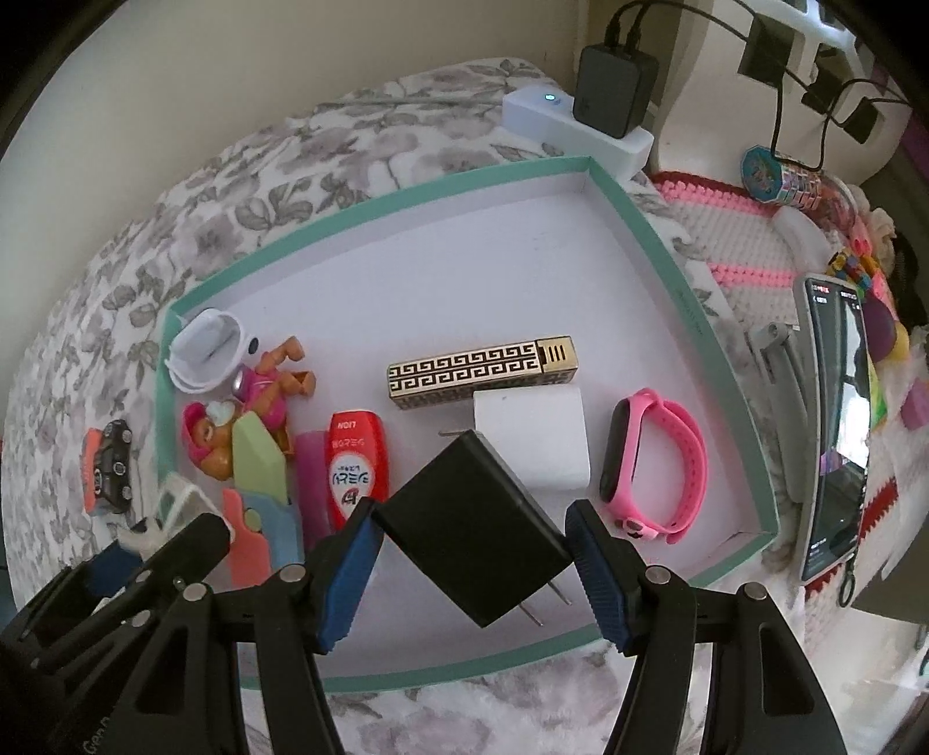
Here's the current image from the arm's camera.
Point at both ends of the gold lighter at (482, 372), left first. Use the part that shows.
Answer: (388, 393) and (577, 353)
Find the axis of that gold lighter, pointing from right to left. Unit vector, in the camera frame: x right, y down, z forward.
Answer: [-0.98, 0.21, 0.06]
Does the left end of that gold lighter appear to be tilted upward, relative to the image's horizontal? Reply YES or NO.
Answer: NO
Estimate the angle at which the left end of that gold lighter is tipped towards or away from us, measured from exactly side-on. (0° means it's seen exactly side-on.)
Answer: 0°.
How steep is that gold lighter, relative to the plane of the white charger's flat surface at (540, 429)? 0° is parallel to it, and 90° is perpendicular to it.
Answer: 2°.
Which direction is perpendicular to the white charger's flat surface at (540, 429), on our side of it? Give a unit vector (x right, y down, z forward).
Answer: [-0.08, -0.33, -0.94]
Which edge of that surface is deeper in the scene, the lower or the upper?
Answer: Upper.
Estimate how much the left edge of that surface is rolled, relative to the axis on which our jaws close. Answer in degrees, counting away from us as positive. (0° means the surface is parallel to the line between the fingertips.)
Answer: 4
